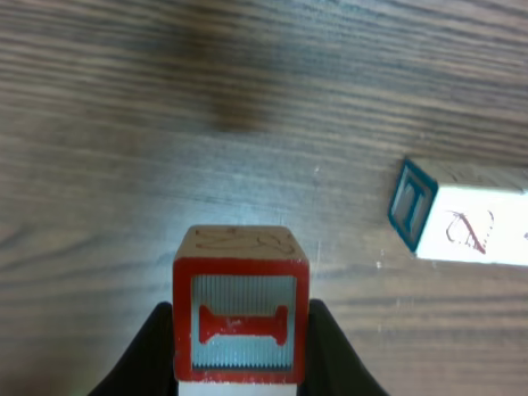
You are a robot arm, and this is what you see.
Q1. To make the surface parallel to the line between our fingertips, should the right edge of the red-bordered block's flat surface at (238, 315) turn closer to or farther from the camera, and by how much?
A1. 0 degrees

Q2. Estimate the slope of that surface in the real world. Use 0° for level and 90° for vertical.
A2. 22 degrees

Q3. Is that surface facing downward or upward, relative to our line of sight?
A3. Down

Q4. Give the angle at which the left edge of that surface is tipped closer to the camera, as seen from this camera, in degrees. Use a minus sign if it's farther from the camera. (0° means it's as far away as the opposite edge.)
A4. 0

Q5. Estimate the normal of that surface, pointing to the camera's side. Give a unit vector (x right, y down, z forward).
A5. [0.07, 0.08, -0.99]

